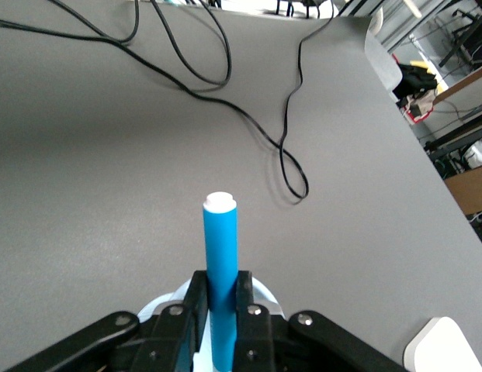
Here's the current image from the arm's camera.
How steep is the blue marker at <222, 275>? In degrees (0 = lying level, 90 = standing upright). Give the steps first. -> Ends: lower <223, 371>; upper <221, 192>
Axis, upper to lower (right, down, forward): [-0.01, 0.94, 0.35]
Up: [0.47, -0.39, -0.79]
Result: 40 degrees
